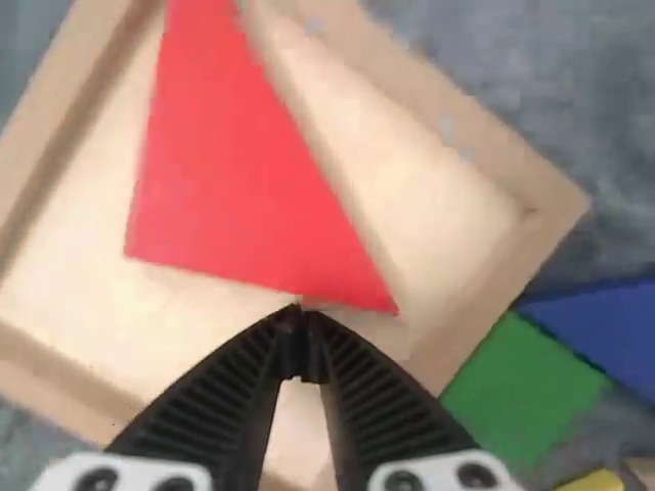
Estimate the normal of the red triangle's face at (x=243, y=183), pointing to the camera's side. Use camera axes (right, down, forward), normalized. [0.09, 0.16, -0.98]
